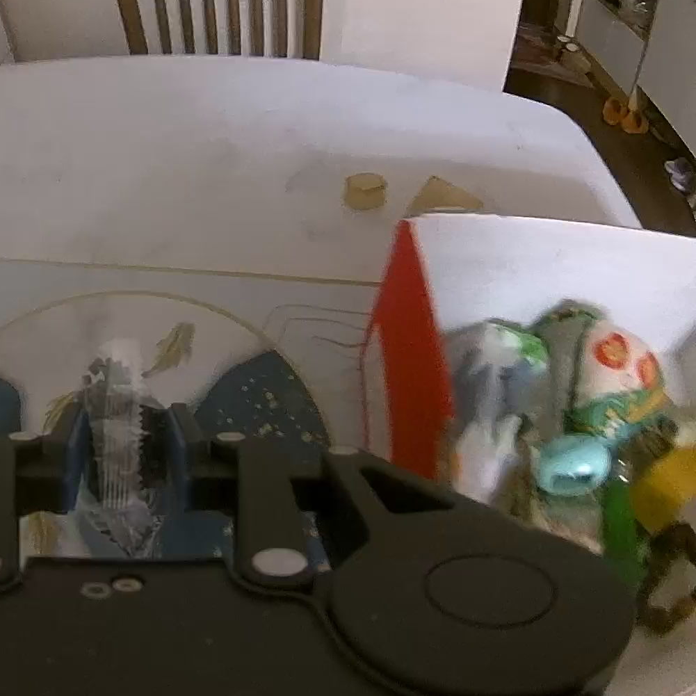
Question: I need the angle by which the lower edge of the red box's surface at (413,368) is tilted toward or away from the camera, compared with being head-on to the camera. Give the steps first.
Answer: Normal (right, down, forward): x=-0.98, y=-0.03, z=-0.22
Result: 4° toward

